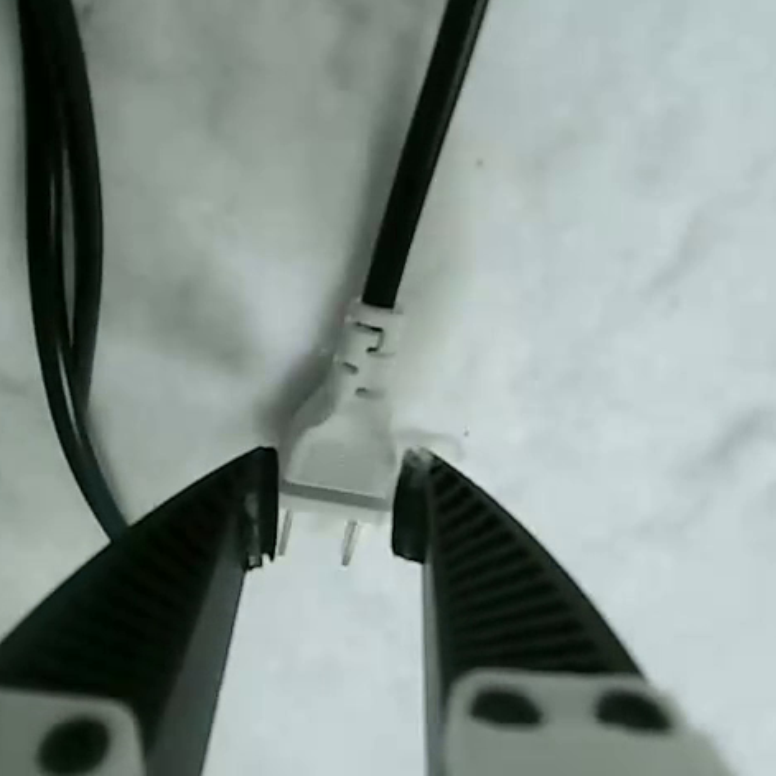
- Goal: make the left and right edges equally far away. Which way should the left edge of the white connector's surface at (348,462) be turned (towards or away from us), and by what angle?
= Turn it away from us by 3 degrees
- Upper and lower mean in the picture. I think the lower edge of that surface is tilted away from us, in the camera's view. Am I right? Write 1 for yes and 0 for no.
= 1
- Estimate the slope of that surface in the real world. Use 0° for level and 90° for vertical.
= 16 degrees
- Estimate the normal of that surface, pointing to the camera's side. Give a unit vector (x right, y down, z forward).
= [0.10, 0.28, -0.95]
